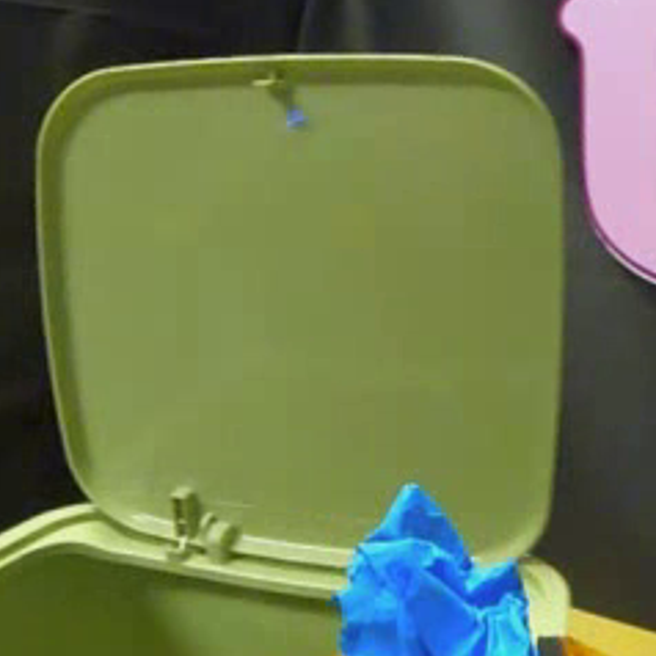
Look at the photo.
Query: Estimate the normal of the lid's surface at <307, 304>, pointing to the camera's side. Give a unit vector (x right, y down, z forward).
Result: [-0.37, 0.21, -0.90]
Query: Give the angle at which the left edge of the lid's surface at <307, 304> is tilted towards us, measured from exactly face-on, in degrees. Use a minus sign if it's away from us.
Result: -24
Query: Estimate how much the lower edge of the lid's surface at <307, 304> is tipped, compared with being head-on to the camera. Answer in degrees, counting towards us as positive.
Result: -11
